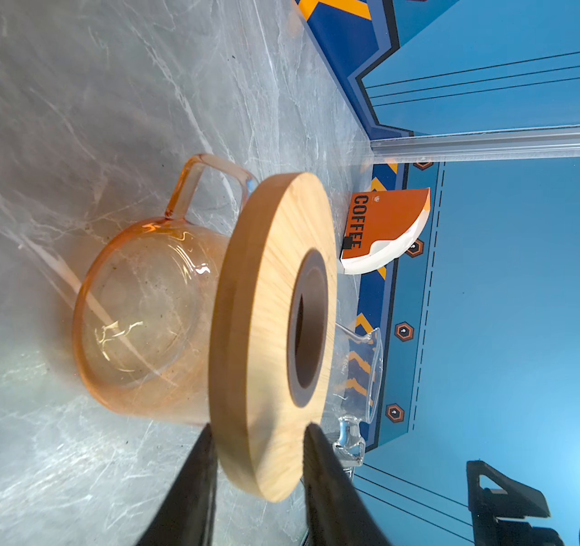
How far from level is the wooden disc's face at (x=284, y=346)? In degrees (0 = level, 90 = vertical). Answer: 5°
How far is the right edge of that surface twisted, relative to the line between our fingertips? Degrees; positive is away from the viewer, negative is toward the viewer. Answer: 63
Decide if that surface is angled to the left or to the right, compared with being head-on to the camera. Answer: right
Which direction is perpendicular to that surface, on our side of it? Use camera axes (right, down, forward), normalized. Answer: [0.93, 0.05, -0.35]
